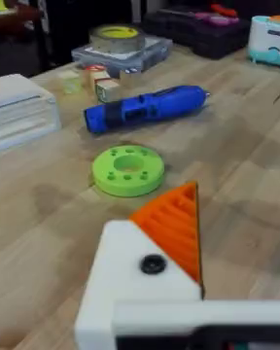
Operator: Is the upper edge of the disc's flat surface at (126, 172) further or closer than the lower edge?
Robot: further
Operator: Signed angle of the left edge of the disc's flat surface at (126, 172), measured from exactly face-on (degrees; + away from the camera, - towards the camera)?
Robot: 5
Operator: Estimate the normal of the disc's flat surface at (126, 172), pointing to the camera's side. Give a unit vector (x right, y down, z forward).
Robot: x=-0.03, y=-0.78, z=-0.63
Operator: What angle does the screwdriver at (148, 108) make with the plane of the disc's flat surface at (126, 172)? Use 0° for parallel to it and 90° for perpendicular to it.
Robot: 4 degrees
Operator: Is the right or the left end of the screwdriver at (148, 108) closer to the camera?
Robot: the left end
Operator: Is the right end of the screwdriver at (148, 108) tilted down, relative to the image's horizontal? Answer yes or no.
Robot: no
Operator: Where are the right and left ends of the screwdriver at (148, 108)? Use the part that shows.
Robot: (208, 94) and (85, 123)
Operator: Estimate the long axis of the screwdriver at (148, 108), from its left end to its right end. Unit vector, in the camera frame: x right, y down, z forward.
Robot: x=0.93, y=-0.29, z=0.22
